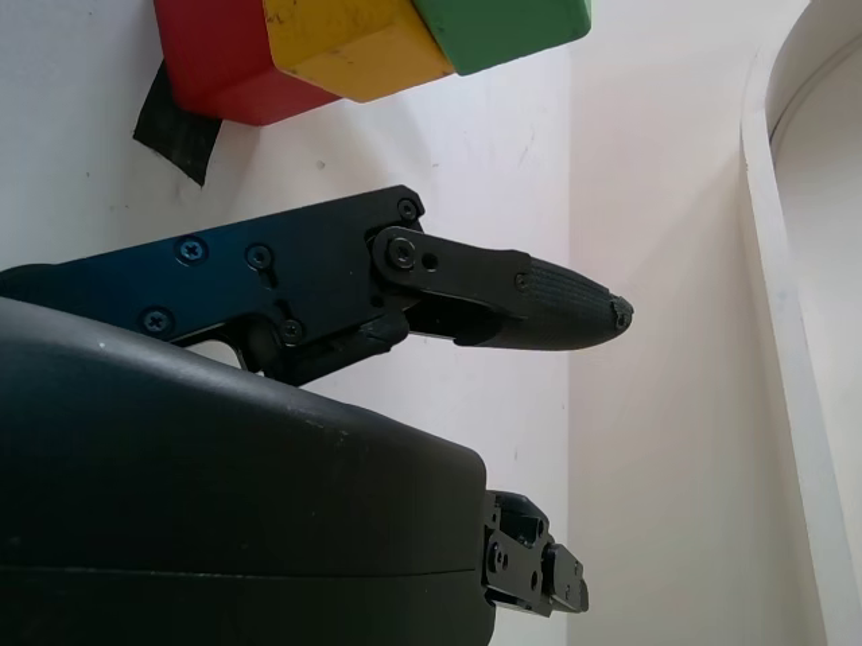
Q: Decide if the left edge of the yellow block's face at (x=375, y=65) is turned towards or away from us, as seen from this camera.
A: towards us
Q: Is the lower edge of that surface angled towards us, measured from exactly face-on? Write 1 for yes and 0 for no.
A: 0
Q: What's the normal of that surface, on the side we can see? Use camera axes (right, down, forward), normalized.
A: x=0.11, y=0.99, z=0.03
